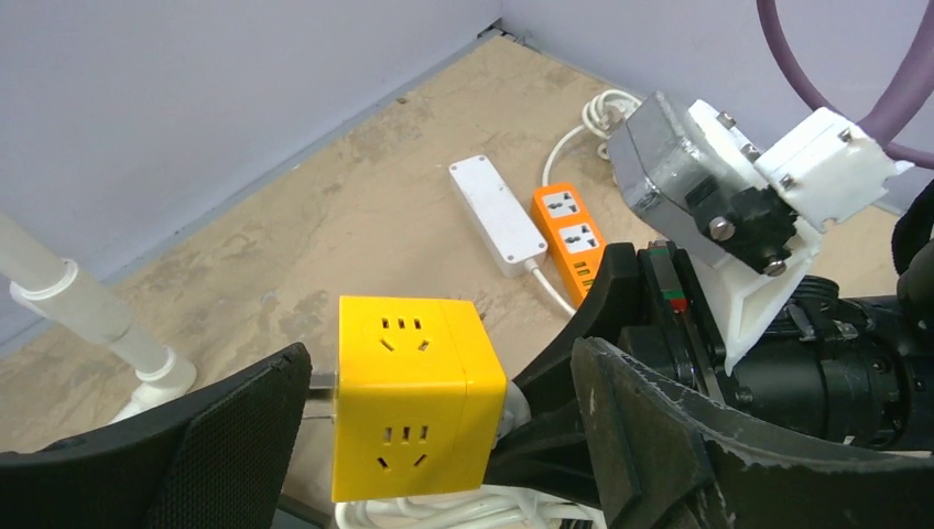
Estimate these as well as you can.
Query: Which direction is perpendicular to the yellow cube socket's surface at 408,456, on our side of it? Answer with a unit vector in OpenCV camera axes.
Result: x=0.23, y=0.47, z=-0.85
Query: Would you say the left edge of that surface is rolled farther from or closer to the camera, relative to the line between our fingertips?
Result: closer to the camera
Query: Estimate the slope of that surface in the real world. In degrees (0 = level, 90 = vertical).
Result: 66 deg
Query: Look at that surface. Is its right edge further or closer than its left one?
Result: further
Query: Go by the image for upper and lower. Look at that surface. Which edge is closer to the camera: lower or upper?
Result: the upper edge
